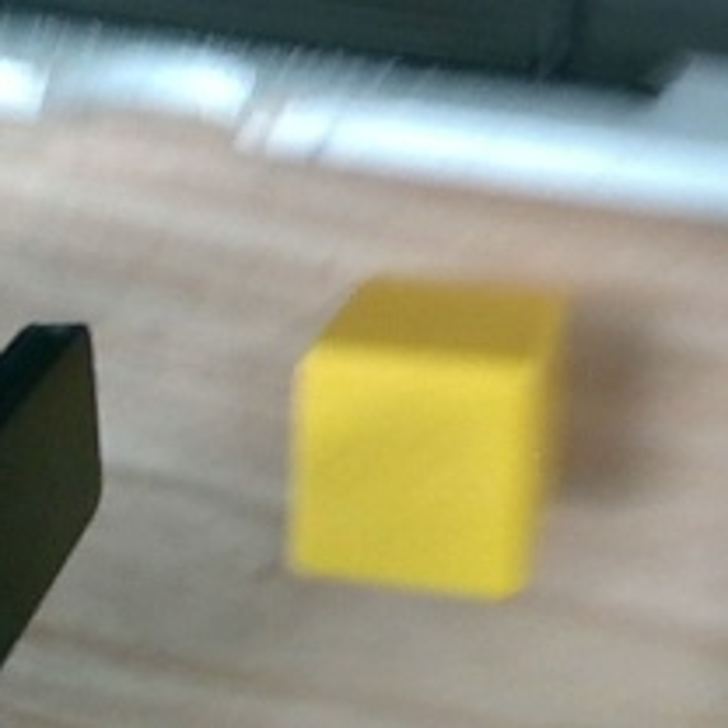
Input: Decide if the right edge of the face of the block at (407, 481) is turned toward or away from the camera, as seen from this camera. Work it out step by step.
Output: Normal (right, down, forward): (-0.25, 0.36, -0.90)
Result: toward
